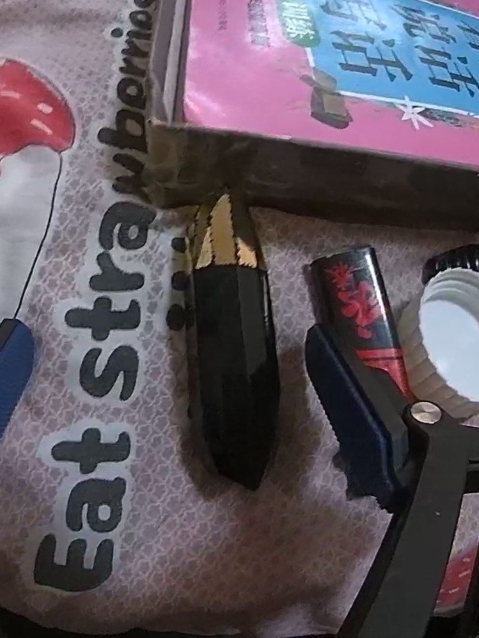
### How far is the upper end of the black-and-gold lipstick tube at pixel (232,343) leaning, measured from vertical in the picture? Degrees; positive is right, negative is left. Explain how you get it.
Ends: upper (216,195); lower (243,491)
Result: -5

